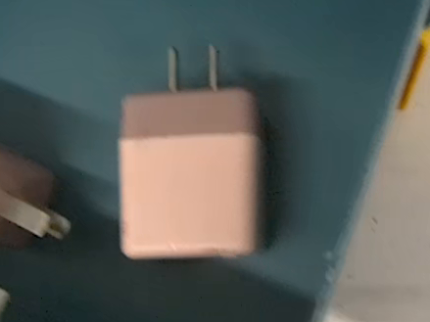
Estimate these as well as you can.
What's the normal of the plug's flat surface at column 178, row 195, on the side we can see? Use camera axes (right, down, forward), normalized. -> (-0.20, 0.01, -0.98)
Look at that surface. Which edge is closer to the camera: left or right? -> The right edge
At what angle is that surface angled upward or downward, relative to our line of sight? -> Downward by 3°
